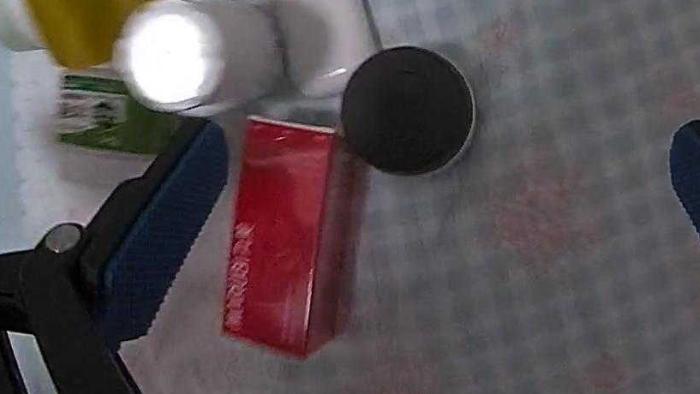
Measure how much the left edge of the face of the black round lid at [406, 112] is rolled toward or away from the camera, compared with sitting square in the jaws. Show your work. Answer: Normal (right, down, forward): x=-0.16, y=0.10, z=-0.98
Line between the fingertips: x=0.98, y=0.04, z=-0.17
Result: 1 degree toward
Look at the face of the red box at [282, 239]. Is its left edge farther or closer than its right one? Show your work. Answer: Normal (right, down, forward): x=-0.14, y=0.09, z=-0.99
Result: farther
